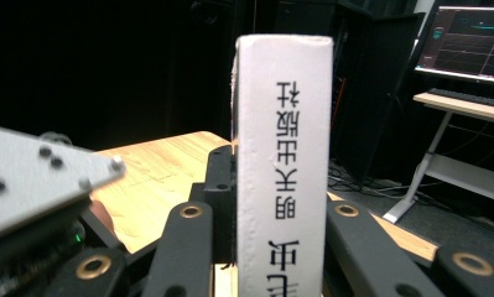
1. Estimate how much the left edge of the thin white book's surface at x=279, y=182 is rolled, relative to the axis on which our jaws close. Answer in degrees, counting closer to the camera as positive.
2
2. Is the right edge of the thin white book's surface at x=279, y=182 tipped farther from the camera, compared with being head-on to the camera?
Yes.
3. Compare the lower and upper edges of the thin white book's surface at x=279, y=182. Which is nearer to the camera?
Upper.
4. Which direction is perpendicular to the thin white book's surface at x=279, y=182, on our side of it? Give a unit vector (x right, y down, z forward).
[0.10, 0.16, -0.98]
